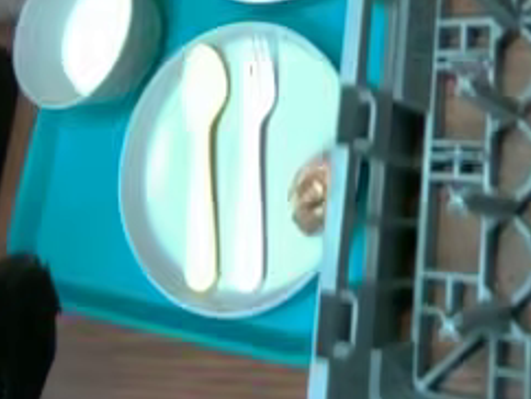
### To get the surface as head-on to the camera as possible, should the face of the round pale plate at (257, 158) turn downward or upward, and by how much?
turn it down by 7°

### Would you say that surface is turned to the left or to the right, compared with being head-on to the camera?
left

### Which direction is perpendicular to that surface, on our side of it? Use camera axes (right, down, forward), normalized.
x=-0.55, y=-0.05, z=-0.83

